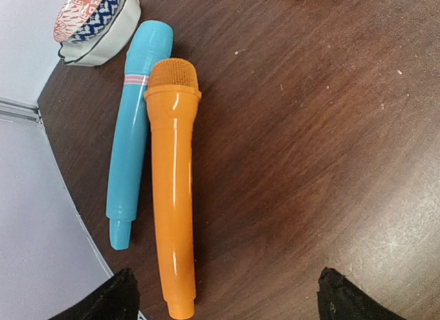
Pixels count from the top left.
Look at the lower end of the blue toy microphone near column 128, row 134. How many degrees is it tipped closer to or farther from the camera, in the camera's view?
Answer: 2° farther
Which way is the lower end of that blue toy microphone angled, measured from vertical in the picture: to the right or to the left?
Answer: left
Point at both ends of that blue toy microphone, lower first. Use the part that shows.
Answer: column 119, row 249 and column 153, row 20
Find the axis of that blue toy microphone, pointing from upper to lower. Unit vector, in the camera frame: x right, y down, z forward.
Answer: [-0.17, 0.98, 0.08]
